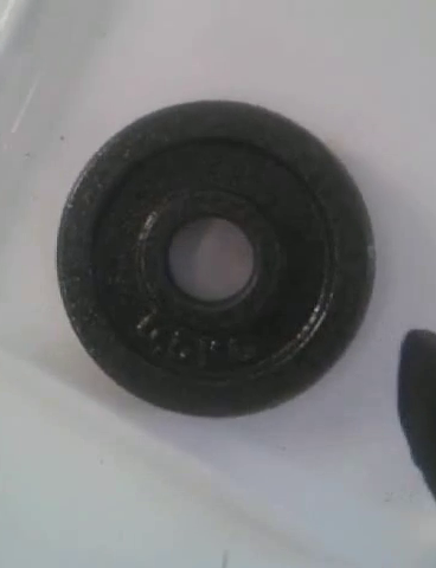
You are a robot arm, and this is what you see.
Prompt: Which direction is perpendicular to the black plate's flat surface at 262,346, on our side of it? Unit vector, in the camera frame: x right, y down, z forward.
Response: x=0.04, y=0.00, z=-1.00

